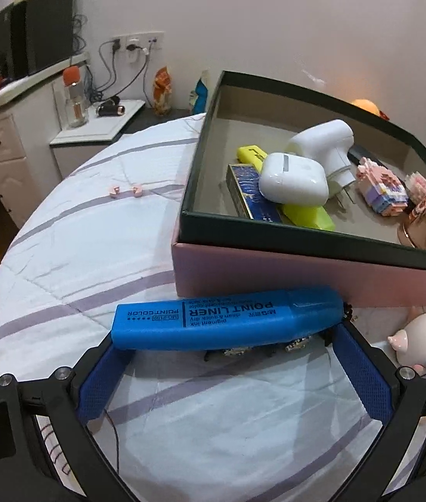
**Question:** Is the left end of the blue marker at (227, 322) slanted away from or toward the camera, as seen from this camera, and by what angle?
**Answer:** Toward by 7 deg

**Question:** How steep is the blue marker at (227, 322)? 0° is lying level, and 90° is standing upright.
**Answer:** 6 deg

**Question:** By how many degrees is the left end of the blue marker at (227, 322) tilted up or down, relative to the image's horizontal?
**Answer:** Down by 6 deg

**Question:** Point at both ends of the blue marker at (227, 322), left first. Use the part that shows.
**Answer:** (110, 330) and (343, 304)

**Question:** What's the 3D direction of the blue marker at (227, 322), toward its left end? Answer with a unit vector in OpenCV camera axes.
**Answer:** (-1.00, 0.08, -0.06)

